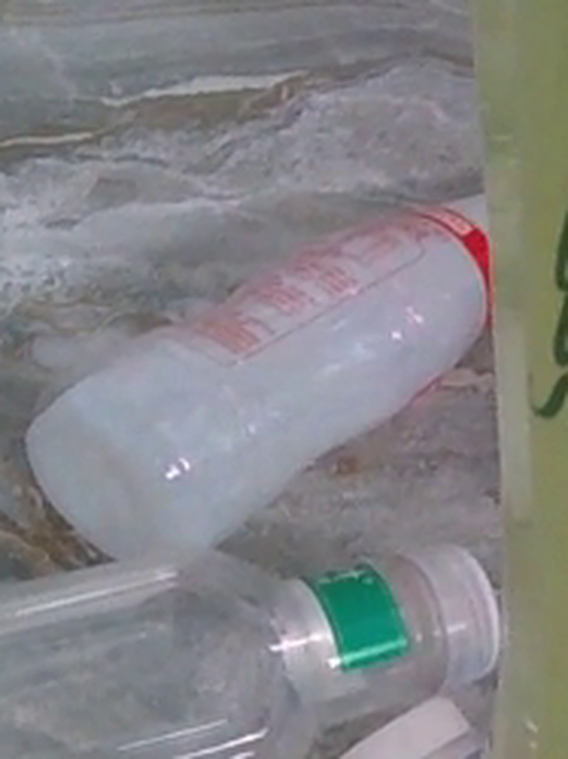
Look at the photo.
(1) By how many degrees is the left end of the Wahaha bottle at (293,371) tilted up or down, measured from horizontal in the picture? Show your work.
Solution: Ends: left (70,525); right (499,229)
Result: 35° down.
